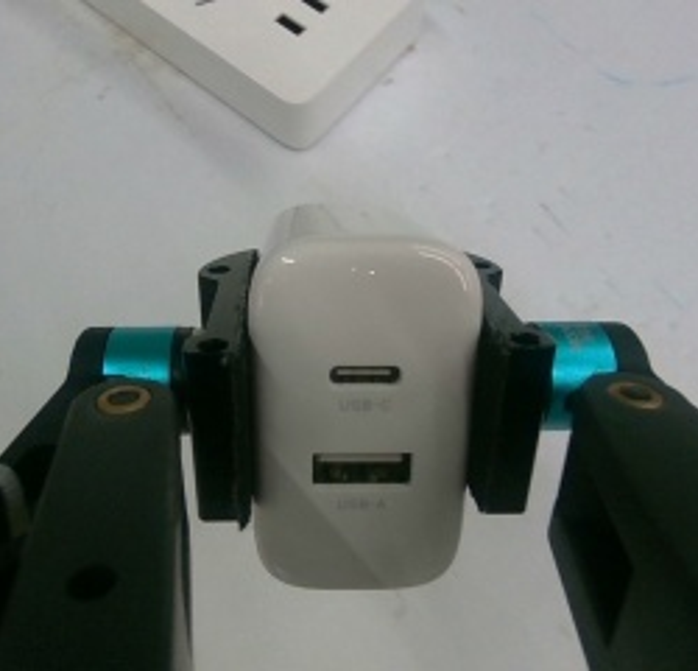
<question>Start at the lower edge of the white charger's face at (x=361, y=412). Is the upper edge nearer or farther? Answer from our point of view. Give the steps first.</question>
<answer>Normal (right, down, forward): (0.05, 0.25, -0.97)
Result: nearer</answer>
